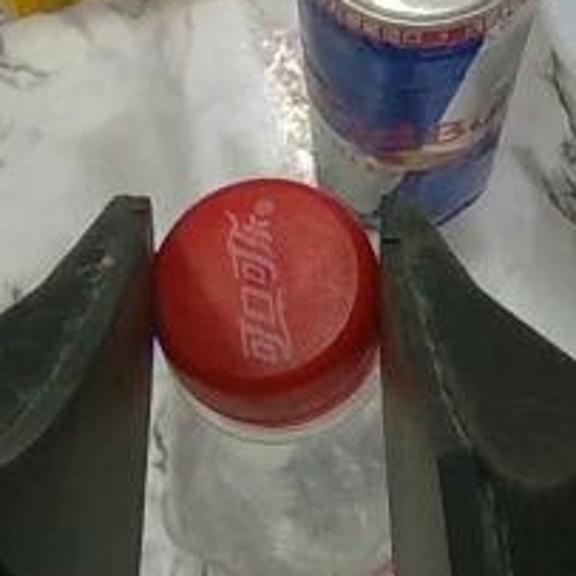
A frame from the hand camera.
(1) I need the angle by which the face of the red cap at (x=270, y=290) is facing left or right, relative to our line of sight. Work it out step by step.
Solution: Normal (right, down, forward): [-0.08, -0.34, -0.94]
Result: Left by 6°.
